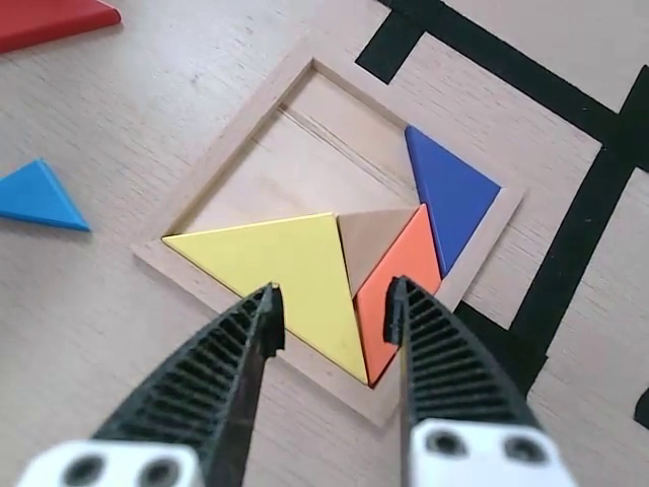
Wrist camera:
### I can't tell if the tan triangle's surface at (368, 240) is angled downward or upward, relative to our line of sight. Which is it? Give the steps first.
Normal (right, down, forward): (0.10, -0.17, -0.98)
Result: up

